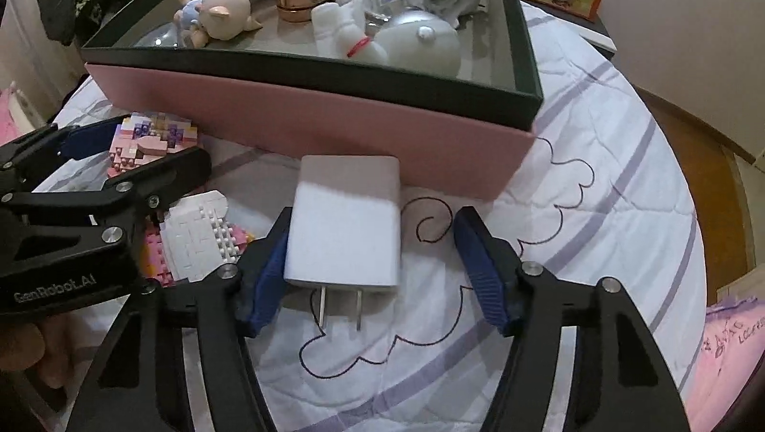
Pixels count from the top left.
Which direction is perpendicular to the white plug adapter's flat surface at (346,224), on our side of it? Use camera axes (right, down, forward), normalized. [-0.03, -0.35, -0.94]
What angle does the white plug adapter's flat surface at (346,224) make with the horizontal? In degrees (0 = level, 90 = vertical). 2°.
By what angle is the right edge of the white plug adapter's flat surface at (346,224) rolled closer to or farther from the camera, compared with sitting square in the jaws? 3° closer to the camera.
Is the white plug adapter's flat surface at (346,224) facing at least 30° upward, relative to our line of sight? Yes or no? No.
